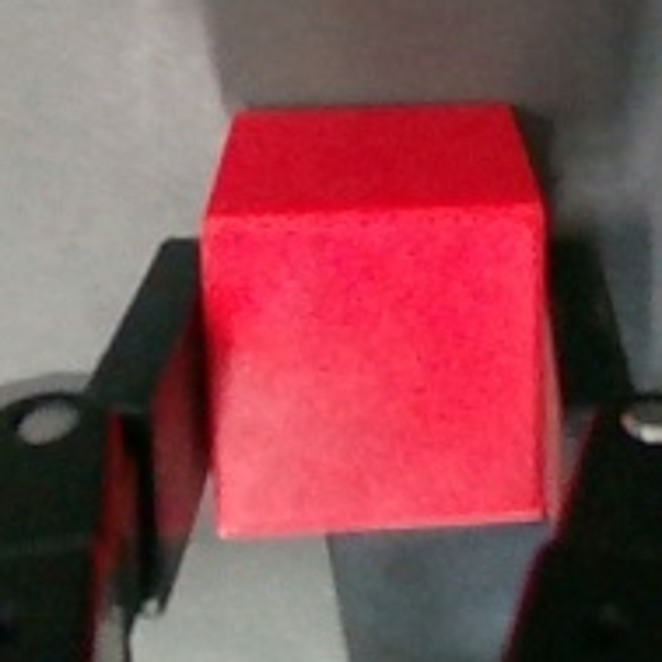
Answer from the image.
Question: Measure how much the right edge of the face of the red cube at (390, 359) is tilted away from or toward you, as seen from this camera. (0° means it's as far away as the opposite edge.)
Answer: 3 degrees away from me

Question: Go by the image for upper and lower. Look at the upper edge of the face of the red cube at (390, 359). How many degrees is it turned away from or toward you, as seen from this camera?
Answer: 25 degrees toward me

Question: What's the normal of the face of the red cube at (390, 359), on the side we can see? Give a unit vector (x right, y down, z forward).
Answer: (0.00, 0.40, -0.91)

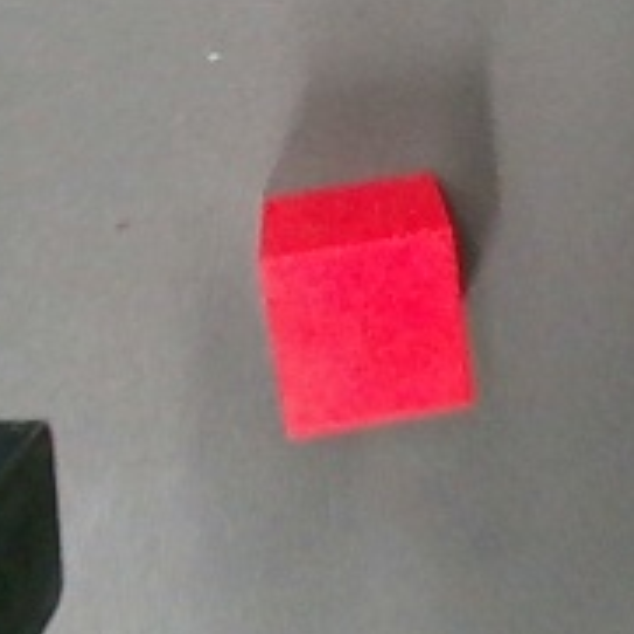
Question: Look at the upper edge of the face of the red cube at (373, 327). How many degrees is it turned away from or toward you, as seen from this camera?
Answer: 22 degrees toward me

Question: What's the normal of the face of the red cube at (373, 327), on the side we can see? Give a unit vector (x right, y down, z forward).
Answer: (0.03, 0.36, -0.93)

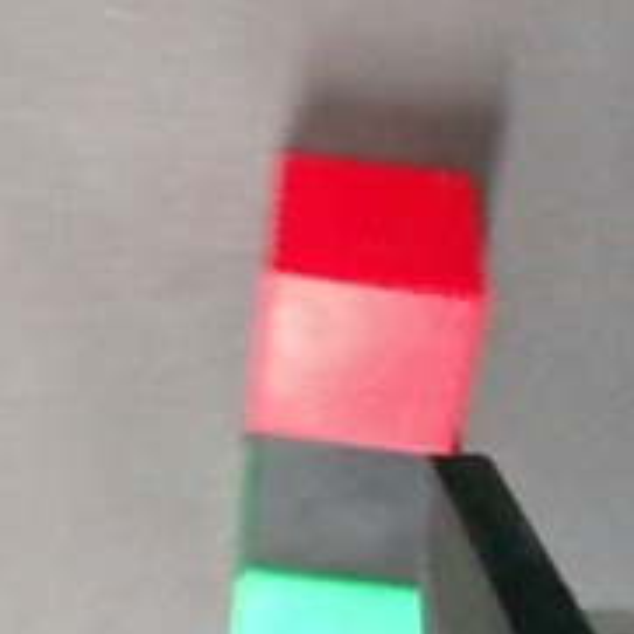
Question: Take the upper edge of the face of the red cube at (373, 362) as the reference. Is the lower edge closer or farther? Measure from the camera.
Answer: Farther

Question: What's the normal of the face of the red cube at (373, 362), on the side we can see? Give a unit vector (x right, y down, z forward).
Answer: (-0.05, 0.54, -0.84)

